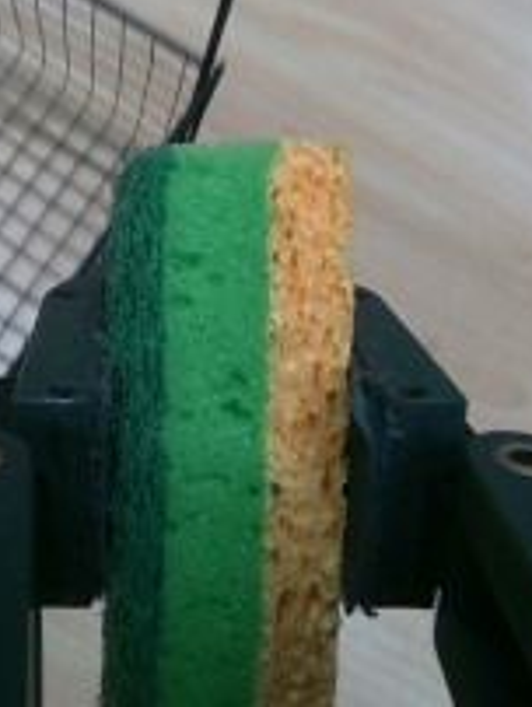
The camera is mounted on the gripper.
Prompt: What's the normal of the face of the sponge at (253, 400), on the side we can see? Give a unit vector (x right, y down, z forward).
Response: [0.22, -0.01, -0.98]

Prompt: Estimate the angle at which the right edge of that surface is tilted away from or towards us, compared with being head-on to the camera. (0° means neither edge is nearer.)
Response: Away by 12°

